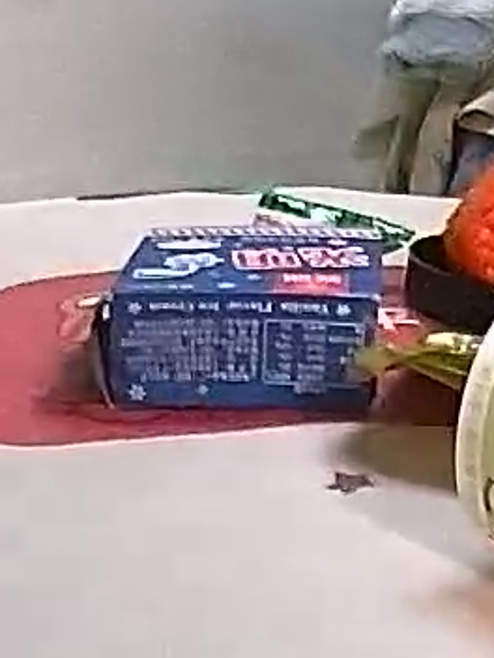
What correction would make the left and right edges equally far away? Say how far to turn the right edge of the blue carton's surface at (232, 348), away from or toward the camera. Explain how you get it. Normal (right, down, forward): (-0.09, 0.40, -0.91)
Result: turn it 6 degrees away from the camera
